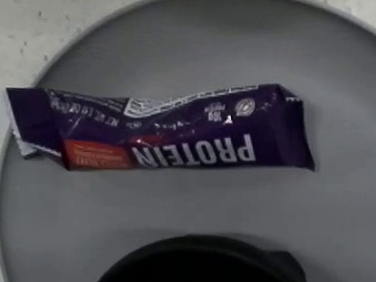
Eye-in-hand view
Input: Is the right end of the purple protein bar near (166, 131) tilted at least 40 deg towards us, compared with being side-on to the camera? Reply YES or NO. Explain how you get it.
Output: Ends: right (315, 127); left (9, 135)
Axis, left to right (right, down, forward): (0.95, -0.03, -0.30)
Result: NO
